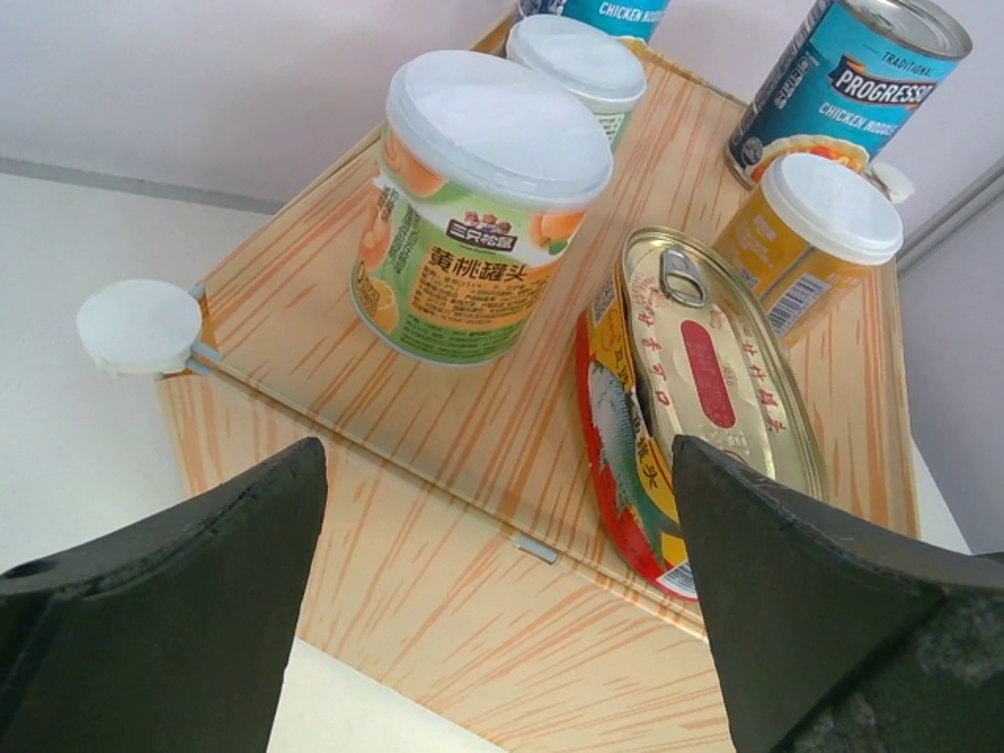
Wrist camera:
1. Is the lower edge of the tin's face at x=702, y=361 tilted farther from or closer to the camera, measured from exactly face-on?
Closer to the camera.
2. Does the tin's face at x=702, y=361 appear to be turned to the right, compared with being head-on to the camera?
Yes.
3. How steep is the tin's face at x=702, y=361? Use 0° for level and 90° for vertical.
2 deg.
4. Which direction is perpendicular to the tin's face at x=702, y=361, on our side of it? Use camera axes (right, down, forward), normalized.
[0.33, -0.58, -0.75]
